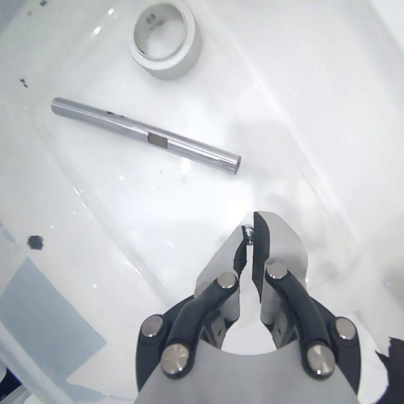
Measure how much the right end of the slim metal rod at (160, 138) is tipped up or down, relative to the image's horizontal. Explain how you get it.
Ends: right (239, 166); left (51, 102)
Result: down by 19 degrees
